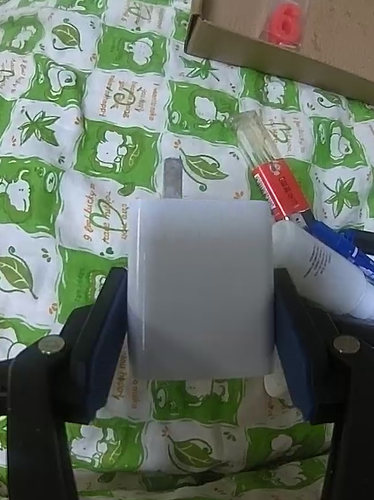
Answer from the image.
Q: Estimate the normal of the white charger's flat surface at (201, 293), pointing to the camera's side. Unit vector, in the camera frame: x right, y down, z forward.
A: (0.04, 0.02, -1.00)
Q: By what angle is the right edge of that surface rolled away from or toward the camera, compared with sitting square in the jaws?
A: Away by 4°
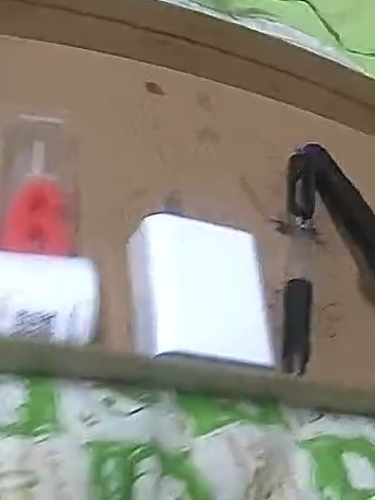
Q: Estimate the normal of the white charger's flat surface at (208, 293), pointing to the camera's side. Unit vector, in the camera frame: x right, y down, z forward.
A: (0.43, -0.53, -0.73)
